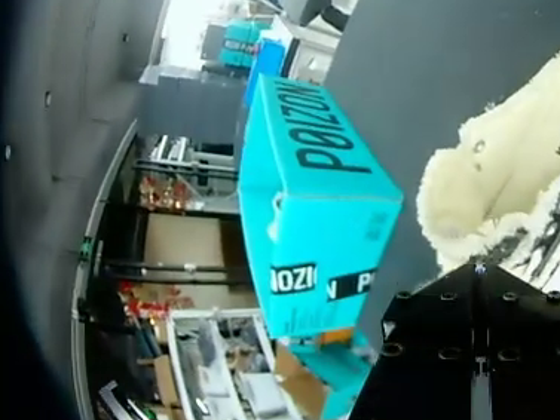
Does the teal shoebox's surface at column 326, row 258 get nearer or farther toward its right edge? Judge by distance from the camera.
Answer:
farther
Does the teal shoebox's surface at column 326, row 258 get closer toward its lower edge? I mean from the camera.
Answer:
no
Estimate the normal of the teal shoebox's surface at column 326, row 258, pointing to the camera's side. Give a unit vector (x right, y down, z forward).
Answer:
(0.18, 0.61, -0.77)
